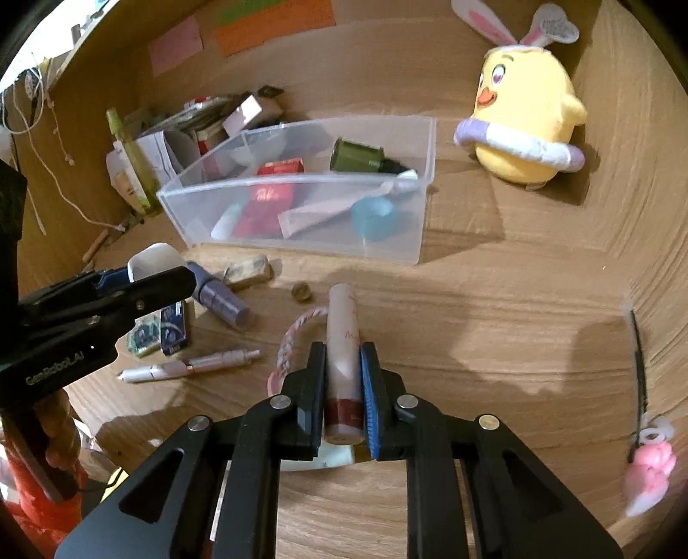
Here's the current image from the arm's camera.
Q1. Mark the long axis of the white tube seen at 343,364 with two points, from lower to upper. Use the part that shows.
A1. 345,445 and 340,283

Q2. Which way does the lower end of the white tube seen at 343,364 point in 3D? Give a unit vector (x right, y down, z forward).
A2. (0.03, 0.58, -0.81)

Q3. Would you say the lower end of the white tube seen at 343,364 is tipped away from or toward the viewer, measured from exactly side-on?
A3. Toward.

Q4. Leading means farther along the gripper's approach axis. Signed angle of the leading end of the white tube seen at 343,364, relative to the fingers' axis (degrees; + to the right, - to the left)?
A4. -1

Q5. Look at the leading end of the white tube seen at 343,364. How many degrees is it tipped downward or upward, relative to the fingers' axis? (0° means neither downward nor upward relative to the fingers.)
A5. 22° up.

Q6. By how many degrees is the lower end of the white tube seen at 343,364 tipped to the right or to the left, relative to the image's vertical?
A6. 2° right.

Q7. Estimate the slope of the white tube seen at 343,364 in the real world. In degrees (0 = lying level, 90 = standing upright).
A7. 11°.

